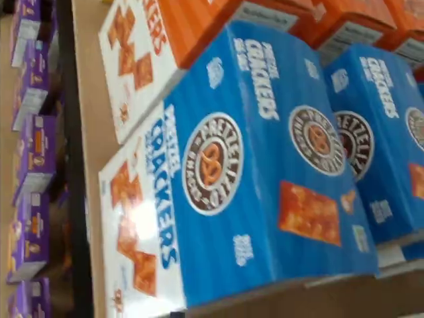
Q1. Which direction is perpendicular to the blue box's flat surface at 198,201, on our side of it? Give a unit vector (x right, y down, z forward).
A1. [-0.83, -0.14, -0.55]

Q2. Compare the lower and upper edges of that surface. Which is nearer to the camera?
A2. The lower edge.

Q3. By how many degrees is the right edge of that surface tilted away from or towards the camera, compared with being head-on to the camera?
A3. Towards the camera by 58 deg.

